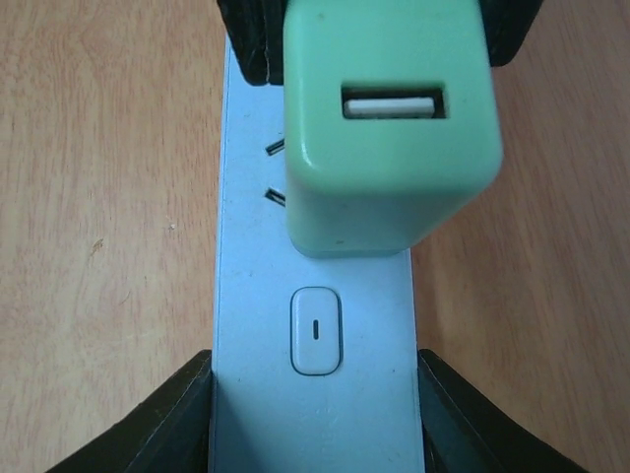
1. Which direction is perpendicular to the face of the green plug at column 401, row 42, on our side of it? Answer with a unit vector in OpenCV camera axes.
x=0.04, y=-0.19, z=-0.98
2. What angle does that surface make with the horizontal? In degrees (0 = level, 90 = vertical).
5°.
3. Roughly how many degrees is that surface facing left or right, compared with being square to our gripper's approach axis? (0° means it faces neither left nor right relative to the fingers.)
3° right.
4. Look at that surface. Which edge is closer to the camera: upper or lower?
The lower edge.
